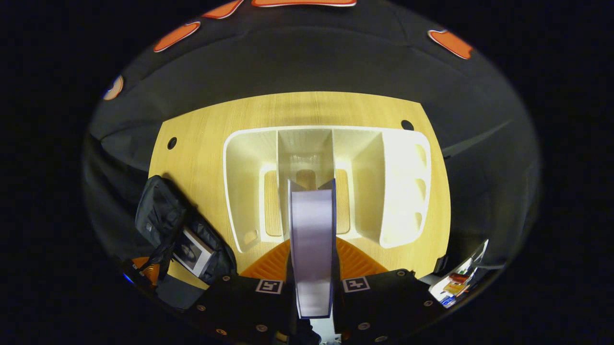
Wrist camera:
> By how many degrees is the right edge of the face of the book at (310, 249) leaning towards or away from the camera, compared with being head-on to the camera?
Away from the camera by 1 degree.
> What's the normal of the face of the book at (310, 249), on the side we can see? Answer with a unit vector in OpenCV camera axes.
x=-0.01, y=-0.28, z=-0.96
